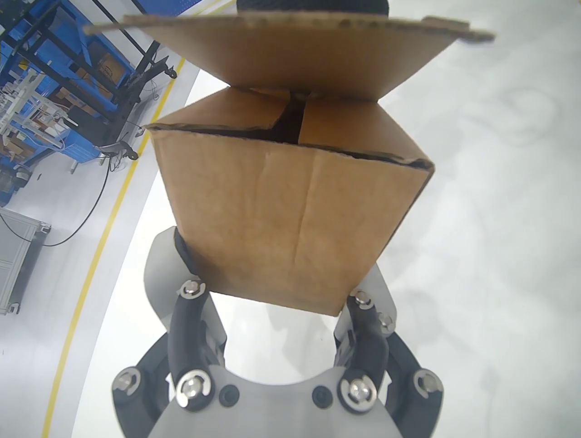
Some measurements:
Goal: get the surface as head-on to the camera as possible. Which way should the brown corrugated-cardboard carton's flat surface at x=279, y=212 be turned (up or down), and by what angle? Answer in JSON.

{"turn": "up", "degrees": 36}

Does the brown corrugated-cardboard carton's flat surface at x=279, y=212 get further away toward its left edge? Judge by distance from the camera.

yes

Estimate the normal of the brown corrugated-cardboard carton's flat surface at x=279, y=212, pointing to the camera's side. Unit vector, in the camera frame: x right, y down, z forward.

[-0.15, 0.60, -0.78]

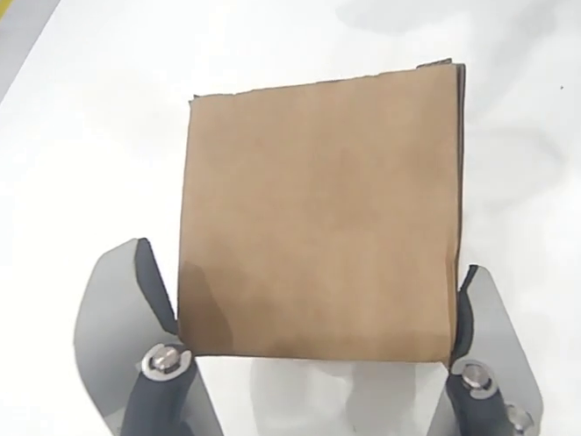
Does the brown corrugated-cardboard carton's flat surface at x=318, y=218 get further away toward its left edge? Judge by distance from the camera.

yes

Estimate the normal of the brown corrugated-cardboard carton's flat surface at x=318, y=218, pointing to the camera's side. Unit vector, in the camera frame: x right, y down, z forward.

[-0.26, -0.34, -0.91]

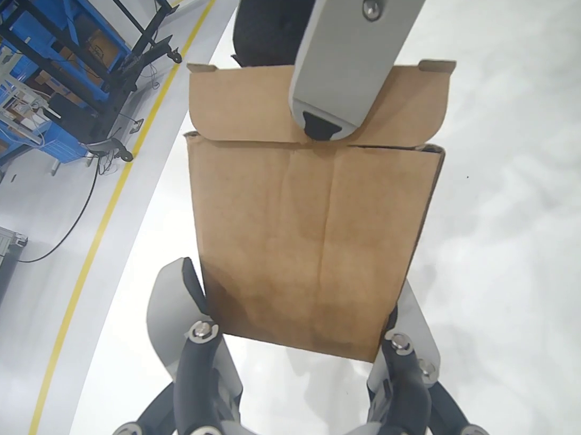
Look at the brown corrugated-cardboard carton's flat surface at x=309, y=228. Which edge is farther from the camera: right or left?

left

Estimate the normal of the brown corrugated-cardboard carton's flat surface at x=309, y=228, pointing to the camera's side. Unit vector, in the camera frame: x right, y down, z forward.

[-0.24, 0.20, -0.95]

